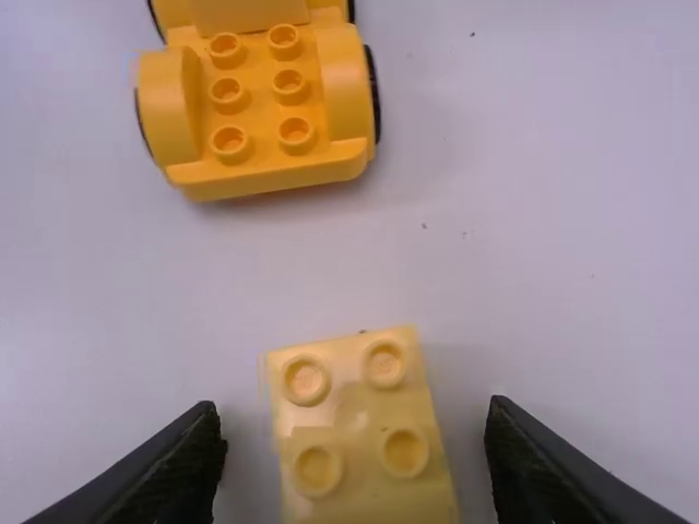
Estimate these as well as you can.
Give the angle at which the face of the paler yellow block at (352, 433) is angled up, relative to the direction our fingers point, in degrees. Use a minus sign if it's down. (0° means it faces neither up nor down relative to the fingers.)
46

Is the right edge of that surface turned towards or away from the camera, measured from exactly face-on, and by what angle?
1° away

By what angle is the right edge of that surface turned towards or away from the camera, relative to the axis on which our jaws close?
1° away

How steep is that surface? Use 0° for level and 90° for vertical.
3°

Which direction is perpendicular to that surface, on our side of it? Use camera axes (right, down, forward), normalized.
[0.01, -0.35, -0.94]

